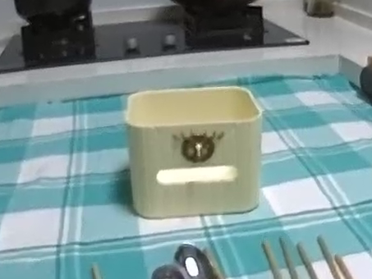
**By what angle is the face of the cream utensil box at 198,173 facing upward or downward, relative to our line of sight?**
down by 28°

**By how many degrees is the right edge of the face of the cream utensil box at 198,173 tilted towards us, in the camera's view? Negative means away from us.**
-6

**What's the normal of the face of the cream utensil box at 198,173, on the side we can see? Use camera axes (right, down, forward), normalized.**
x=0.07, y=0.40, z=-0.91

